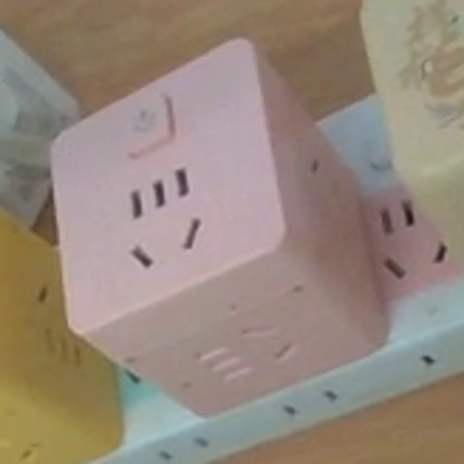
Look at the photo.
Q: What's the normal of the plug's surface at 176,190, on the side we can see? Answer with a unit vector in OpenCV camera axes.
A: [-0.48, -0.45, -0.75]
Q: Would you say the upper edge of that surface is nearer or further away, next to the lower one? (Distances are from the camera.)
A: further away
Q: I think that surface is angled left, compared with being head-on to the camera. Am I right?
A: yes
